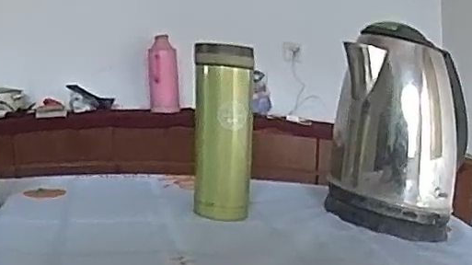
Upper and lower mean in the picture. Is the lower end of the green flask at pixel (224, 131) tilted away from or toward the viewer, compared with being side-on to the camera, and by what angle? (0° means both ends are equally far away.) away by 5 degrees
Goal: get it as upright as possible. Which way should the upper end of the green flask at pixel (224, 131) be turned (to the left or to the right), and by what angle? 0 degrees
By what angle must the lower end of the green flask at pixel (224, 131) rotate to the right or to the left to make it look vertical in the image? 0 degrees
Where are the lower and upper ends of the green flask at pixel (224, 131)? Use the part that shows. (222, 220) and (223, 43)
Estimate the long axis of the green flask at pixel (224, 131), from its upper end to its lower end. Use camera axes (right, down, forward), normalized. [-0.05, 1.00, 0.08]
